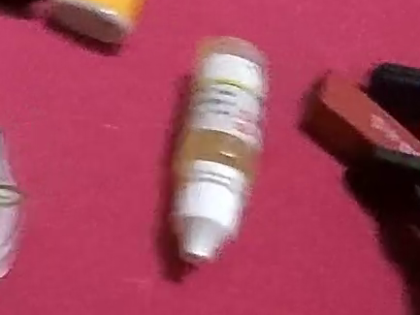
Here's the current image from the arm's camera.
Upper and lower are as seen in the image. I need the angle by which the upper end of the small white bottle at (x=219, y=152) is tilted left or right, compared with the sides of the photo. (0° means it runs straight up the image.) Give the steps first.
Ends: upper (x=235, y=38); lower (x=195, y=264)
Result: Right by 10 degrees

